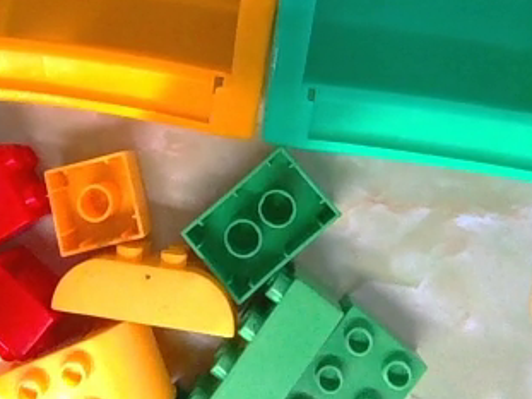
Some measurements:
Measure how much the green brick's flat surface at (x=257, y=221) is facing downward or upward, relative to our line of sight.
3 degrees down
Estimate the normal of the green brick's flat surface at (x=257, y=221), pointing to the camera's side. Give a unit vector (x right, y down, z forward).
(0.01, 0.02, -1.00)
